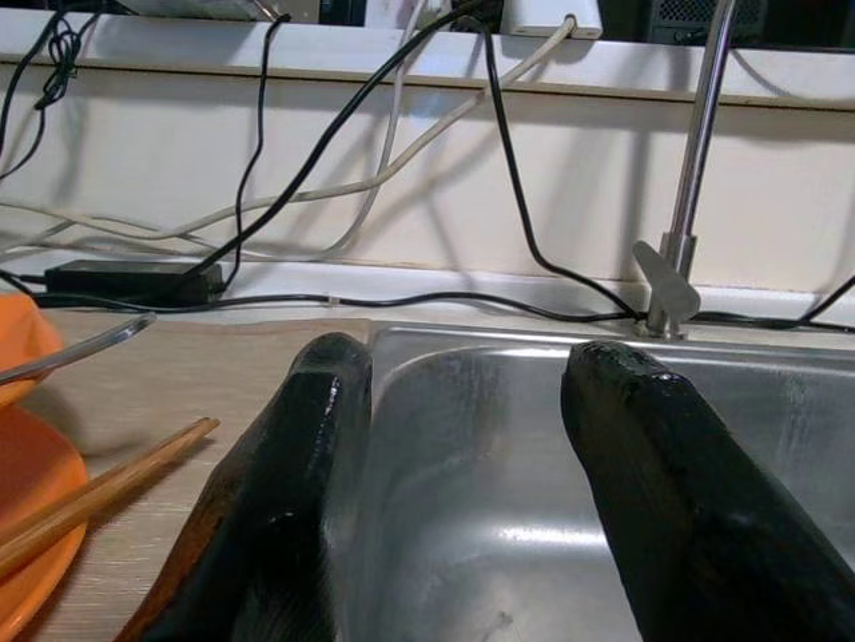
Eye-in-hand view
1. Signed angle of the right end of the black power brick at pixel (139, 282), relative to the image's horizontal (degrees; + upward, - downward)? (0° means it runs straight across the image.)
-6
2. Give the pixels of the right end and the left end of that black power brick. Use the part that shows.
(222, 290) and (44, 273)
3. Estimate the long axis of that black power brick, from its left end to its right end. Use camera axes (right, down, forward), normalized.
[0.99, 0.10, 0.08]
